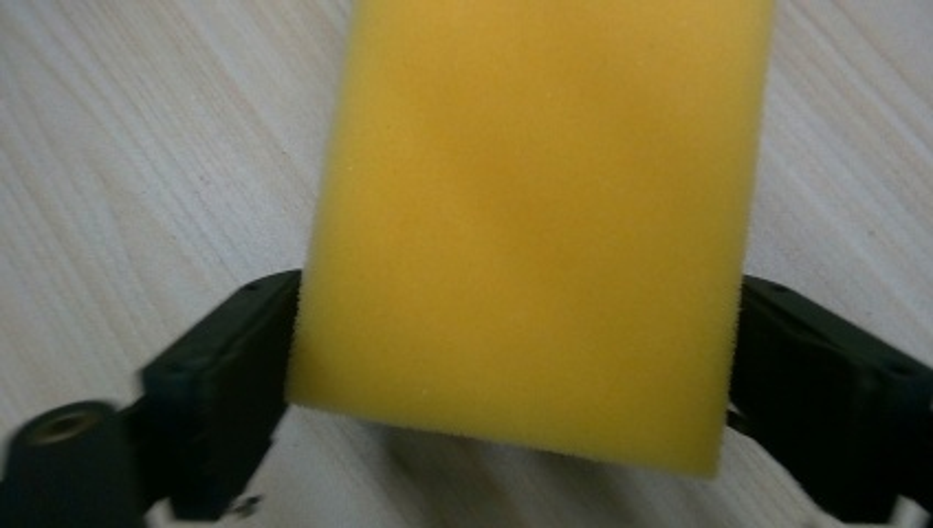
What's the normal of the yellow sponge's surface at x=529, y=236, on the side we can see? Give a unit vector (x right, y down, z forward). (-0.06, -0.06, -1.00)
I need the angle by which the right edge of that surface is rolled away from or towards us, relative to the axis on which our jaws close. 4° towards us
